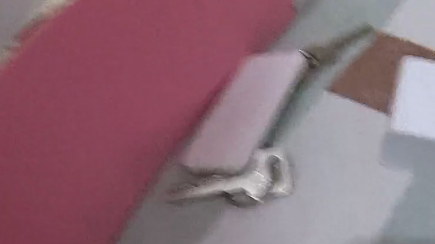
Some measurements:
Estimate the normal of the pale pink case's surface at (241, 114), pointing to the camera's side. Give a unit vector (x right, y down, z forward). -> (-0.39, -0.63, -0.67)
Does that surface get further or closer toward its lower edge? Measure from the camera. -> Closer
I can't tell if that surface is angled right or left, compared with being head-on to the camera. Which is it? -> Left
